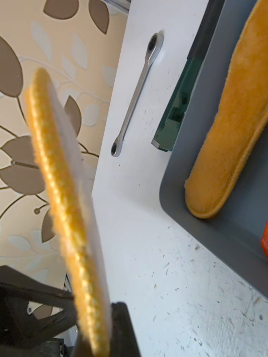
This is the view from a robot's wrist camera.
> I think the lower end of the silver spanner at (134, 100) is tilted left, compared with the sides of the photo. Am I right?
Yep.
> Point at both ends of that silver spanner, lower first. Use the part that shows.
(113, 156) and (159, 31)
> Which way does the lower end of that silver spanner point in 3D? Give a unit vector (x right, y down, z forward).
(-0.39, 0.84, 0.37)
